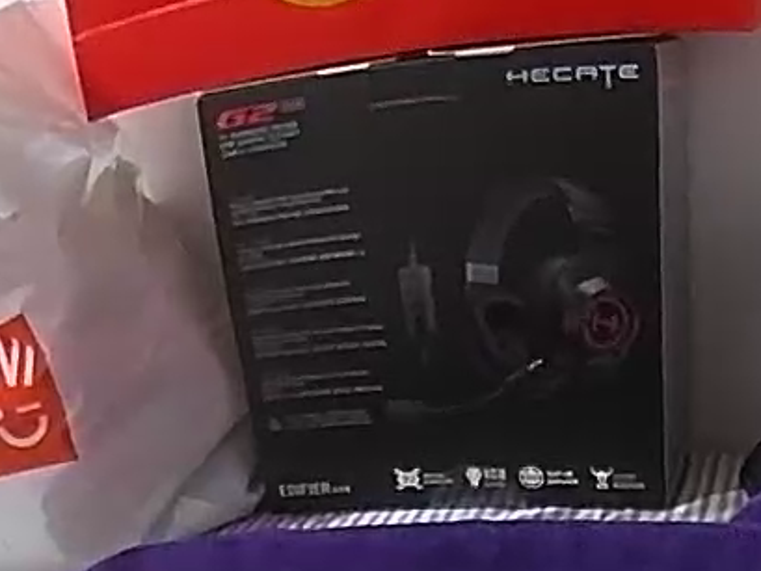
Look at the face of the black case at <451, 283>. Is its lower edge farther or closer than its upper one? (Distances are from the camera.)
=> Farther
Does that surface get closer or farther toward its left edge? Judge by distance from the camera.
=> Farther
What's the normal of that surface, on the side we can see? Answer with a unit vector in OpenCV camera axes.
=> x=-0.32, y=0.26, z=-0.91
